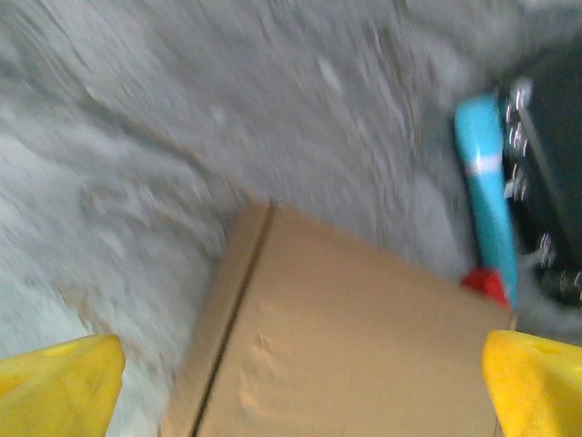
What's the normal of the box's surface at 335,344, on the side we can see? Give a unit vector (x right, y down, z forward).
x=0.47, y=-0.06, z=-0.88
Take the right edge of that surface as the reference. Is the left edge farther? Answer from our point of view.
nope
